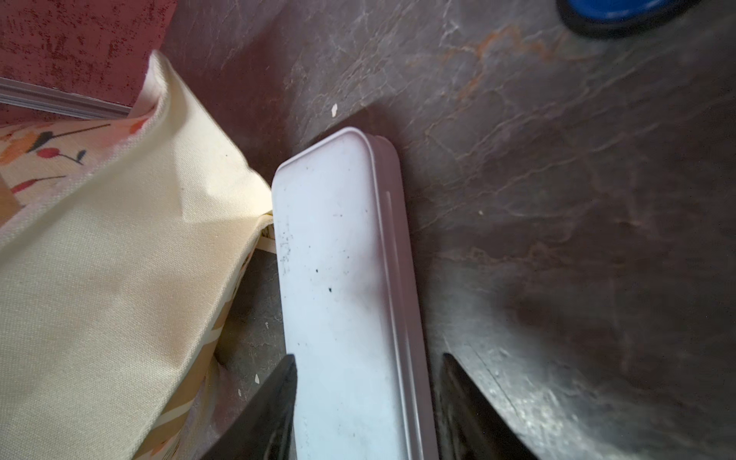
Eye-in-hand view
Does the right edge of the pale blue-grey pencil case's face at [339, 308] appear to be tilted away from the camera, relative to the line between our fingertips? Nope.
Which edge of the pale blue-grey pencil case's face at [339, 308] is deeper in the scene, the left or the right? Left.
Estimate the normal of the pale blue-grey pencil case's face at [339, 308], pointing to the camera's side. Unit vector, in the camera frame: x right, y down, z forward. [-0.62, 0.04, -0.78]
